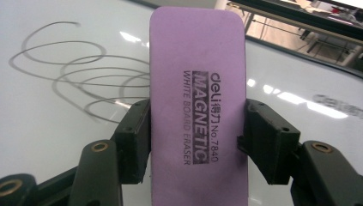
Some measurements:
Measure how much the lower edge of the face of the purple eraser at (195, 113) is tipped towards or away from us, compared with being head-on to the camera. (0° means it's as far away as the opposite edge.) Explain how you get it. Normal (right, down, forward): [0.08, 0.05, -1.00]
Result: 6 degrees away.
